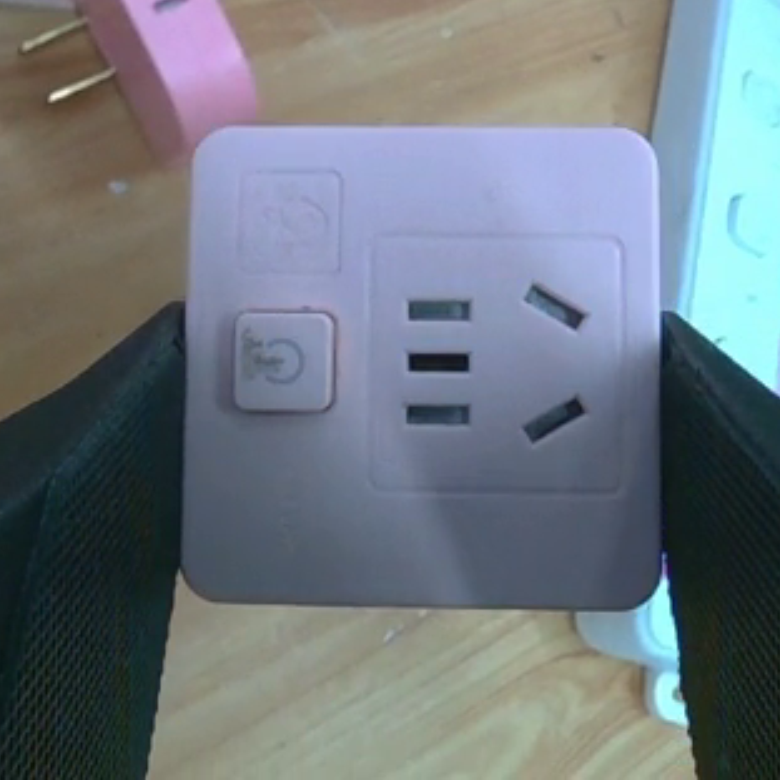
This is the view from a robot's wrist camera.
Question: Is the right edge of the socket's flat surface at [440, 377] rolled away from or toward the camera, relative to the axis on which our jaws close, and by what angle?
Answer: away from the camera by 1 degree

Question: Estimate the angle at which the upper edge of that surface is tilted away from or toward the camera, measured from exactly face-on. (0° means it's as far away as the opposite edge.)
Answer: away from the camera by 5 degrees

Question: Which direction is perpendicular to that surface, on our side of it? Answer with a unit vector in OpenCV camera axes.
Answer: [-0.03, -0.07, -1.00]

